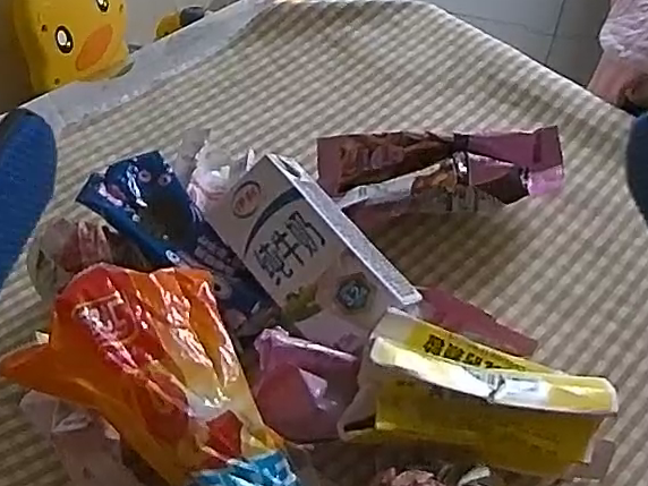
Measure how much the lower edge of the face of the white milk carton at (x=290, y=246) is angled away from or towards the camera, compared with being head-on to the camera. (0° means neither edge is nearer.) 1 degree away
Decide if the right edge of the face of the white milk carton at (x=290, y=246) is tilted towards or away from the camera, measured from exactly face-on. towards
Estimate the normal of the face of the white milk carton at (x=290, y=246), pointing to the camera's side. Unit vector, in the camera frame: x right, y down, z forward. (-0.27, 0.01, -0.96)
